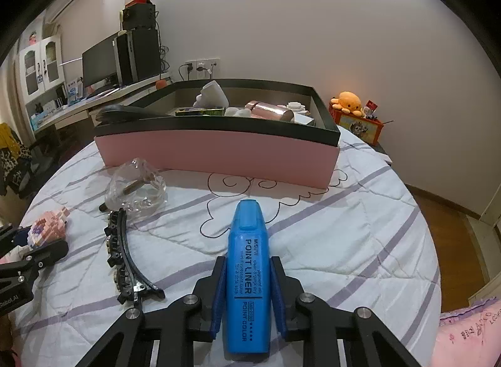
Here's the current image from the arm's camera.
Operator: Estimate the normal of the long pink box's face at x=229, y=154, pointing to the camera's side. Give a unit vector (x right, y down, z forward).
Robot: (-0.18, 0.60, -0.78)
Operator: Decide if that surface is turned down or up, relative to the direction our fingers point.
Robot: Down.
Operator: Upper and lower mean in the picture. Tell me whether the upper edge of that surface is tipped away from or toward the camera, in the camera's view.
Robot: Toward.
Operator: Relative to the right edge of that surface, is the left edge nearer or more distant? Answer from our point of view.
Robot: More distant.
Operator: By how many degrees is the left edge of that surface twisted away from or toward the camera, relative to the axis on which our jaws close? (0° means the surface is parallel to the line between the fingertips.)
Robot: 11° away.
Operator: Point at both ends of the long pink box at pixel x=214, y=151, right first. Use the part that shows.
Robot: x=336, y=171 and x=93, y=149
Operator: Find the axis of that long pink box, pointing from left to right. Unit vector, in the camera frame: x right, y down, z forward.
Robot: (0.98, 0.15, -0.11)
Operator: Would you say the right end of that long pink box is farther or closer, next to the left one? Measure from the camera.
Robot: Closer.
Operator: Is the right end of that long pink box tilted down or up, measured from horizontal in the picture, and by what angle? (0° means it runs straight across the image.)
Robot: 5° down.
